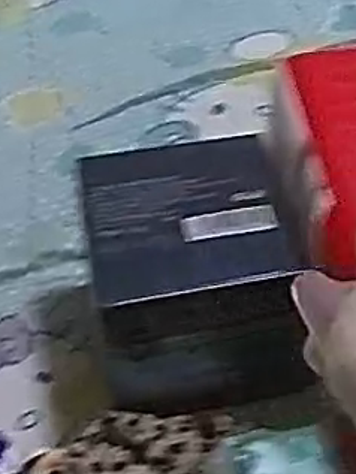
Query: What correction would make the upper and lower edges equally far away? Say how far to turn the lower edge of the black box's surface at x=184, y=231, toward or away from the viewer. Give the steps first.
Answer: Normal (right, down, forward): (-0.04, -0.67, -0.74)
Result: Turn it away from the viewer by 43°.
